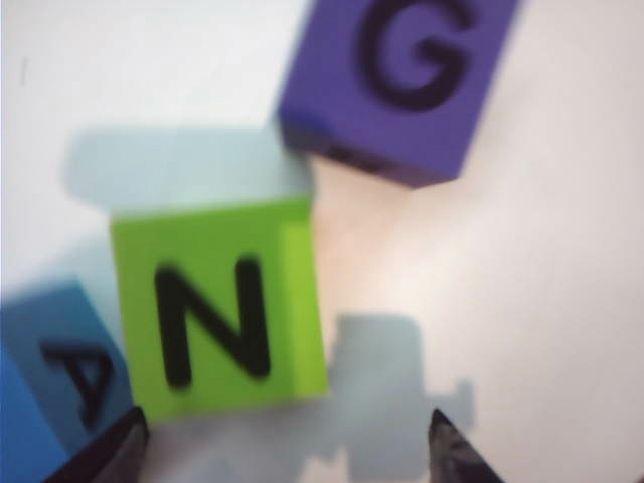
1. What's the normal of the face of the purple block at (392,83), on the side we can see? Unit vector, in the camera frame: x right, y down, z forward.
x=0.04, y=0.08, z=-1.00
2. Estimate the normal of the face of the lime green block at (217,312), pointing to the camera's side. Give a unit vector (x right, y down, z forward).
x=0.03, y=0.08, z=-1.00
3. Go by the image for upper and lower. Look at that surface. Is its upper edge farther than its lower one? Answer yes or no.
no
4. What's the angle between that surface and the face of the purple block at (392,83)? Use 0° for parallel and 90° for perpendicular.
1 degree
